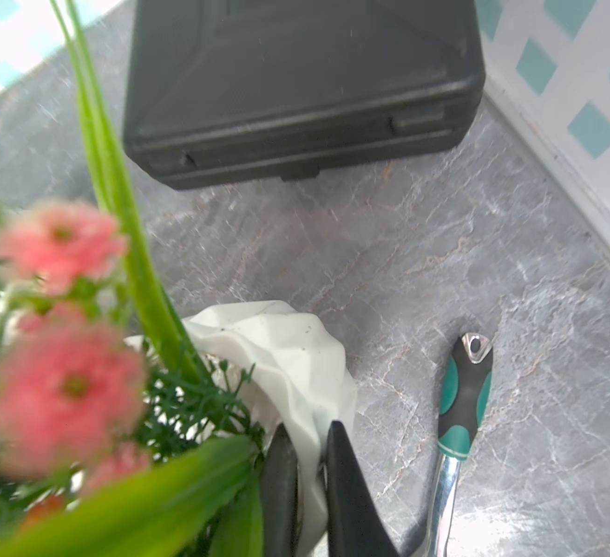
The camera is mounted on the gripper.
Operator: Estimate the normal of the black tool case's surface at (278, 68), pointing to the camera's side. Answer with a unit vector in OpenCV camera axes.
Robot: x=-0.24, y=-0.17, z=-0.95
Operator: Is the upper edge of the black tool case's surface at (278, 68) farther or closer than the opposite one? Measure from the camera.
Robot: farther
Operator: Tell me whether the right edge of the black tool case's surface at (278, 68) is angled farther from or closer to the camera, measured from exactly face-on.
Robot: closer
